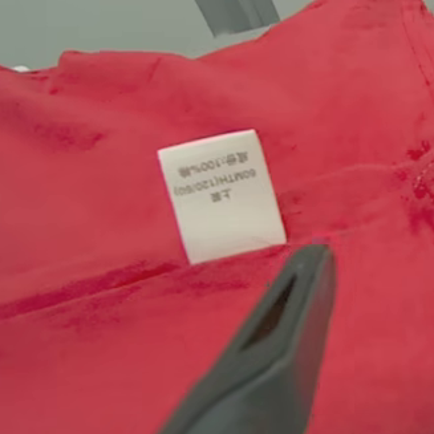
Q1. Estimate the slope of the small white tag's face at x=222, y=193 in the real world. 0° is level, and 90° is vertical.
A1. 58 degrees

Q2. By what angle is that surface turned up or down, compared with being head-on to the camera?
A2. 7 degrees down

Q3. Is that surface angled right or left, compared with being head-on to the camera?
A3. left

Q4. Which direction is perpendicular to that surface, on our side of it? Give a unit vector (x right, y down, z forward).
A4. (-0.25, 0.16, -0.95)

